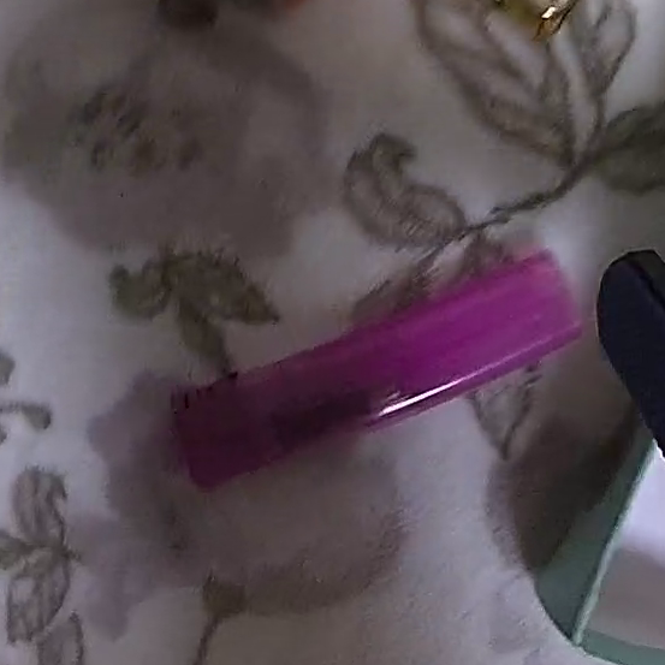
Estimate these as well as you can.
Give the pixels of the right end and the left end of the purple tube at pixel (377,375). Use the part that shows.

(568,286) and (178,447)

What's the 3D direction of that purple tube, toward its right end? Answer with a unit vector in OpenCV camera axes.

(0.92, -0.38, -0.04)

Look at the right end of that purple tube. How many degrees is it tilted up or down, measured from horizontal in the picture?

Up by 22 degrees

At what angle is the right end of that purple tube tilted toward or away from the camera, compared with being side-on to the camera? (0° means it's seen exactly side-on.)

Toward the camera by 1 degree

